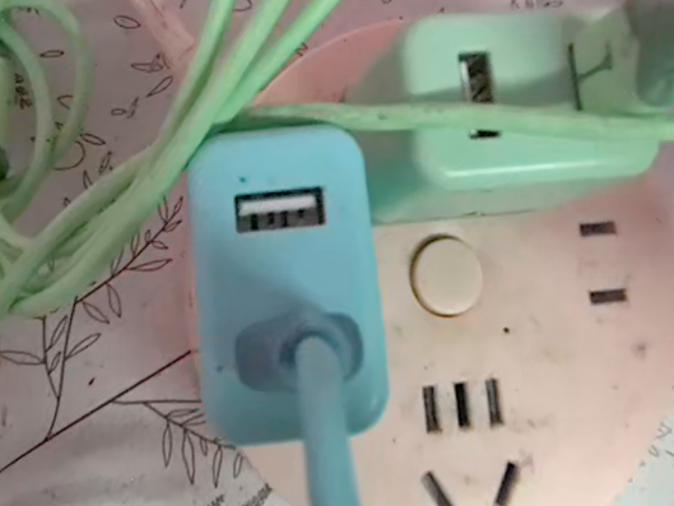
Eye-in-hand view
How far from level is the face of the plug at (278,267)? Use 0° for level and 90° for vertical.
5 degrees

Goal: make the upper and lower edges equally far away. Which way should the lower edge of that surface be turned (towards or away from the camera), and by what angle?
Turn it away from the camera by 6 degrees

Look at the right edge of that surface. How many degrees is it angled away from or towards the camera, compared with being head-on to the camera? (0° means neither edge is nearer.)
Away by 3 degrees

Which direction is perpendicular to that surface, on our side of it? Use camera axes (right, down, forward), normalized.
x=0.13, y=-0.12, z=-0.98

